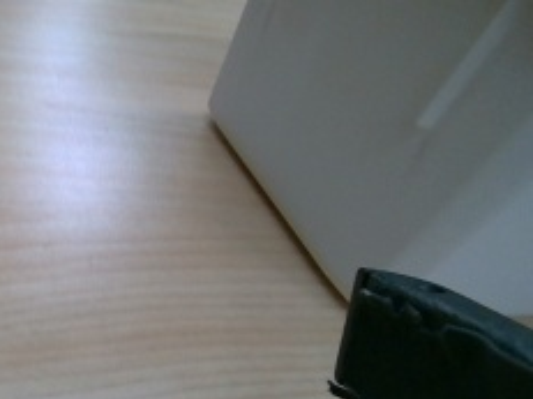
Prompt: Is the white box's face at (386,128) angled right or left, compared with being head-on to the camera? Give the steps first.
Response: Normal (right, down, forward): x=-0.82, y=-0.01, z=-0.57
Result: left

